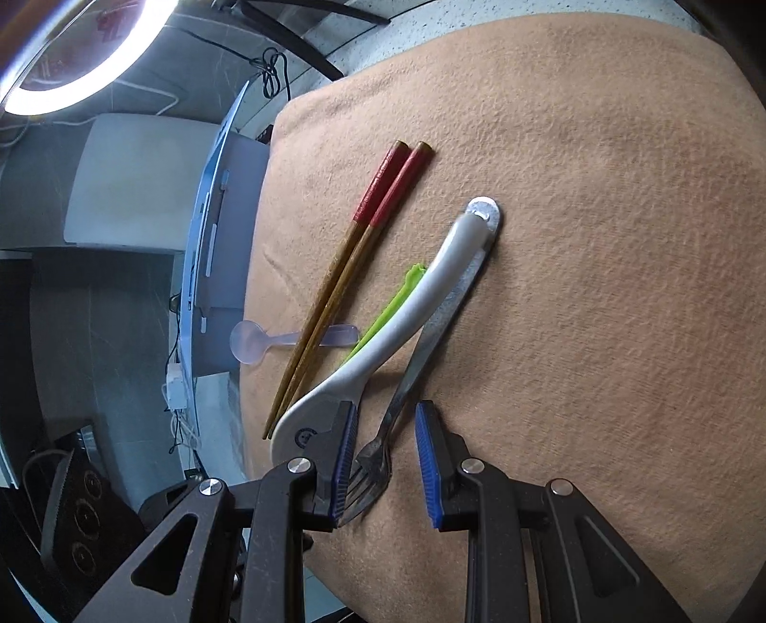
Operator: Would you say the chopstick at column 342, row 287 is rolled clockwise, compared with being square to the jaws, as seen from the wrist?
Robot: Yes
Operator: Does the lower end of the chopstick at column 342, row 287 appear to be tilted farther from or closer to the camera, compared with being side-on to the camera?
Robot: Farther from the camera
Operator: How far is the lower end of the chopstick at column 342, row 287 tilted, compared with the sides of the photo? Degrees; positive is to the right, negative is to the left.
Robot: -28
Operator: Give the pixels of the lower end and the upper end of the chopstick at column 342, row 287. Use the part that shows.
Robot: column 269, row 437 and column 427, row 144
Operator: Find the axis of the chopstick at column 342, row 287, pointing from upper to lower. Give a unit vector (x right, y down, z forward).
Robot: x=-0.49, y=0.79, z=0.38
